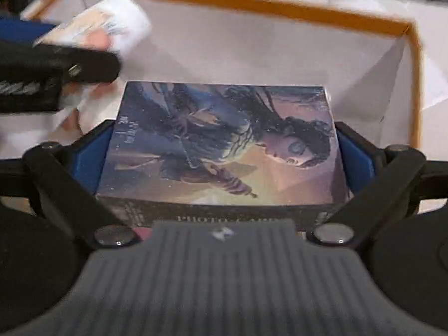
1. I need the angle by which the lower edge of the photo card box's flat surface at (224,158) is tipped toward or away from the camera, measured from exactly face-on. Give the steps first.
Normal (right, down, forward): [0.03, -0.48, -0.88]
Result: Toward by 30 degrees.
